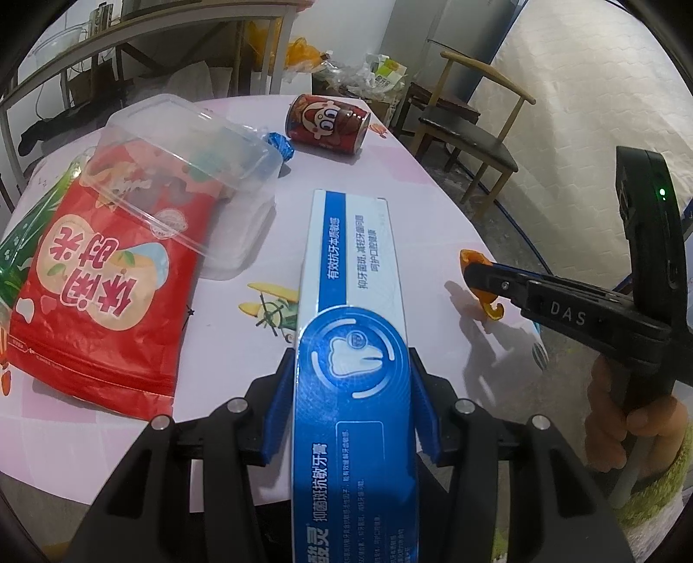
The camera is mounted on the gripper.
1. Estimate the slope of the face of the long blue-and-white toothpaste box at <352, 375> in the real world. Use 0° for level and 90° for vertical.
3 deg
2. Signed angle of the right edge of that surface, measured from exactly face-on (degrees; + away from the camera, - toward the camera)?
11
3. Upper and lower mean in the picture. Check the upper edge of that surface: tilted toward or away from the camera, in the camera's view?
away
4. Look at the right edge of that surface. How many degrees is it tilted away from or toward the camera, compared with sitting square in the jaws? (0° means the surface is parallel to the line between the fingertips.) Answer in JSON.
{"direction": "away", "degrees": 9}
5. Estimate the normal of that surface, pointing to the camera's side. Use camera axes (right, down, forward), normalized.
[0.17, -0.56, -0.81]
